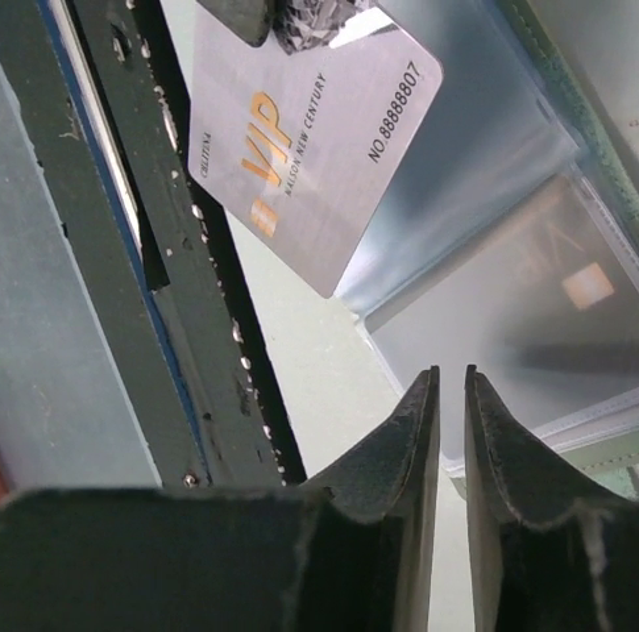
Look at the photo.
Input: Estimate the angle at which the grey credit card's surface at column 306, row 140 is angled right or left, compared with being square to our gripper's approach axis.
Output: 33 degrees left.
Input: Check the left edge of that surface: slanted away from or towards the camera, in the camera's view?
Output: Away.
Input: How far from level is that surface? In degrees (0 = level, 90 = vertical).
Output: 18 degrees.
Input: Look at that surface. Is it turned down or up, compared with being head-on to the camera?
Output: Down.
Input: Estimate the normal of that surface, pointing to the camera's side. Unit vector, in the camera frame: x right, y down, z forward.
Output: [-0.66, 0.59, -0.46]
